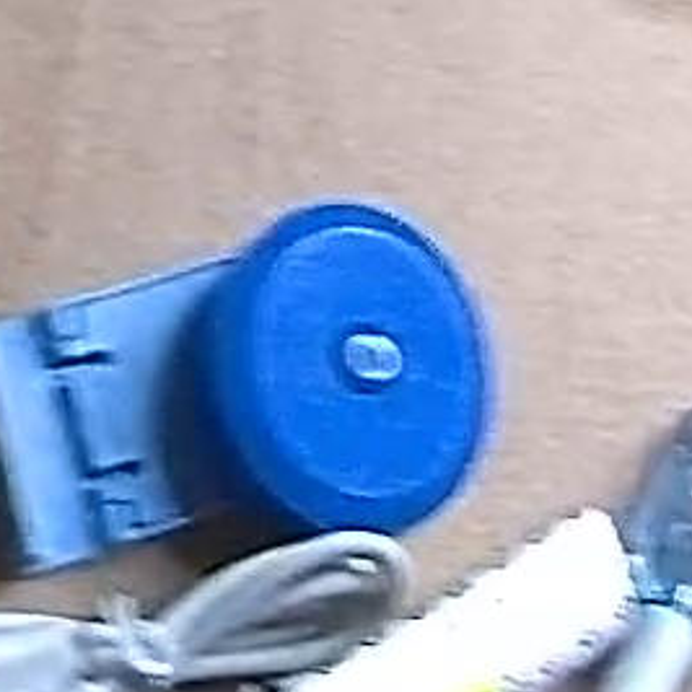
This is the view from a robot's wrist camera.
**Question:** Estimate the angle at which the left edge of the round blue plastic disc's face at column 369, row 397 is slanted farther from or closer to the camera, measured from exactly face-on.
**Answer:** Closer by 33°

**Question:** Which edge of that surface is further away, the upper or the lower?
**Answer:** Upper

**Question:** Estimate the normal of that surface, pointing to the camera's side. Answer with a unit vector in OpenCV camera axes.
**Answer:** (0.50, -0.31, -0.81)

